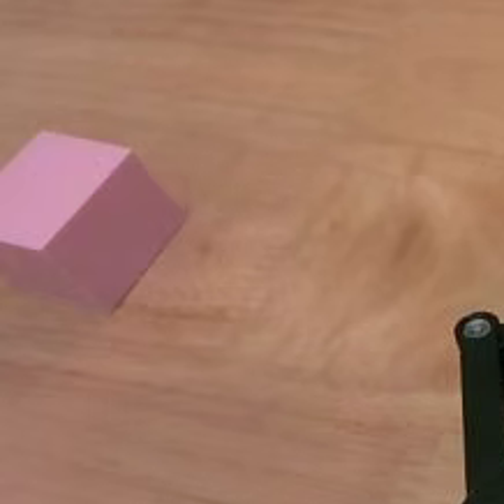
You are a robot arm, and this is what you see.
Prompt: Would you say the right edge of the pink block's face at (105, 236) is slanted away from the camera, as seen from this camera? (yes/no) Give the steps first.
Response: Normal (right, down, forward): (0.75, 0.24, -0.61)
Result: yes

